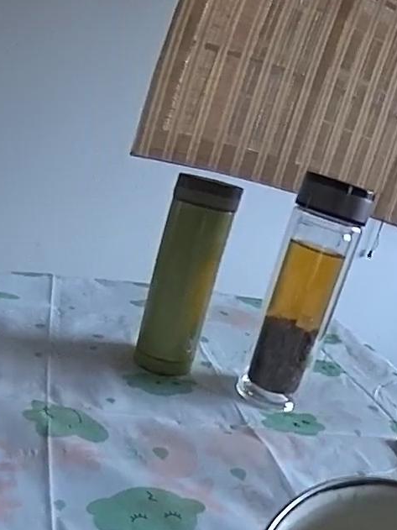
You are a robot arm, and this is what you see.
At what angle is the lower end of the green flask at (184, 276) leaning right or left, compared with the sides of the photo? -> left by 14 degrees
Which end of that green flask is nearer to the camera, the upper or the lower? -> upper
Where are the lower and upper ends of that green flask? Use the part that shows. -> (162, 375) and (210, 178)
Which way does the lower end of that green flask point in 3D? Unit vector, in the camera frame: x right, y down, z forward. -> x=-0.23, y=0.95, z=0.19
